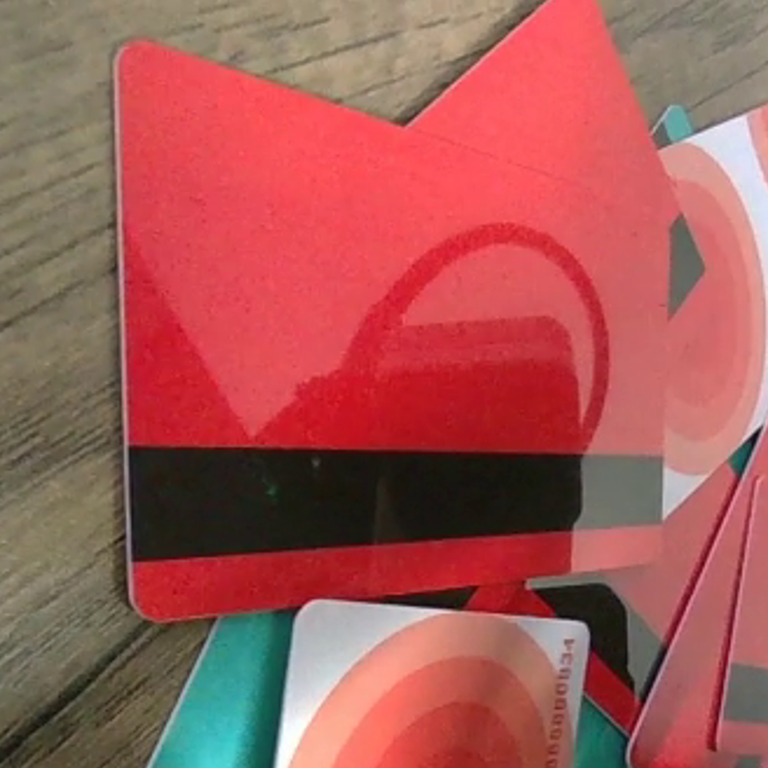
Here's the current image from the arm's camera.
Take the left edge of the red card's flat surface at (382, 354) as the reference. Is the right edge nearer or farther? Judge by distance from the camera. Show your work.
Normal (right, down, forward): x=0.62, y=-0.05, z=-0.78
Result: farther
